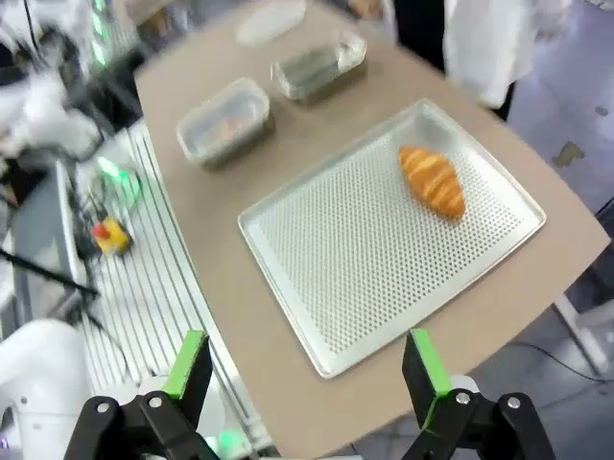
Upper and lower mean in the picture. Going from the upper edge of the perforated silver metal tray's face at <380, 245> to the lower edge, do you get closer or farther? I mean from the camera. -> Closer
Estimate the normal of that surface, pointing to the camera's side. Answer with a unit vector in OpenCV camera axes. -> x=-0.28, y=-0.40, z=-0.87
